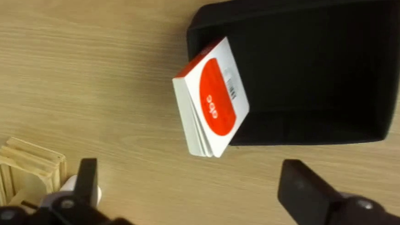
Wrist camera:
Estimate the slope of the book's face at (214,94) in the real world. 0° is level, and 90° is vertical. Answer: 76 degrees.
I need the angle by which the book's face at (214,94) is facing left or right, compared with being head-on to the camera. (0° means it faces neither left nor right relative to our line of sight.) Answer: 62 degrees right.
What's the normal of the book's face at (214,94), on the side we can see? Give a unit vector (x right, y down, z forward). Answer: (0.85, -0.09, -0.51)
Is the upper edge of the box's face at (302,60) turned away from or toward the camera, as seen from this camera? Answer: Toward the camera.
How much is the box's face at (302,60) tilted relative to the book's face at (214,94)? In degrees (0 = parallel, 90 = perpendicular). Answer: 76 degrees.
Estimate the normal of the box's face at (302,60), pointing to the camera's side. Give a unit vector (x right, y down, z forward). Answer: (-0.18, 0.50, -0.84)
